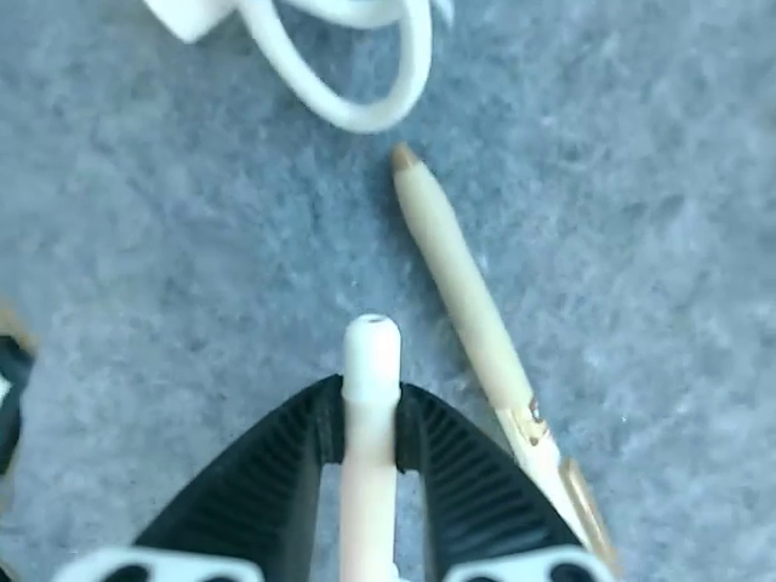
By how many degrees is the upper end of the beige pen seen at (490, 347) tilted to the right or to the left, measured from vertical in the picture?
left by 26 degrees

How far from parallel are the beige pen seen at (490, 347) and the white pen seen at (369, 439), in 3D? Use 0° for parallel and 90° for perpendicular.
27 degrees

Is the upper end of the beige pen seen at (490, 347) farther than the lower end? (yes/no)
no

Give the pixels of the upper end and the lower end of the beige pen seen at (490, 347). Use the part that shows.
(393, 147) and (603, 577)

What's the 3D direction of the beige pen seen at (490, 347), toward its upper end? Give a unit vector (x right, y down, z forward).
[-0.45, -0.88, -0.14]

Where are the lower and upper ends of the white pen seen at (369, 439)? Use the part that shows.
(369, 581) and (369, 314)

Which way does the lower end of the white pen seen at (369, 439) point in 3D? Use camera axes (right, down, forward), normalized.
[-0.01, 0.98, 0.19]

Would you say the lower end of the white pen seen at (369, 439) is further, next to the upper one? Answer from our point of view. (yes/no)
yes

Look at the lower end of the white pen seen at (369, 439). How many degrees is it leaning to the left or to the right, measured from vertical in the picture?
0 degrees

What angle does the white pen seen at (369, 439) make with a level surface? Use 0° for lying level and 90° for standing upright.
2 degrees

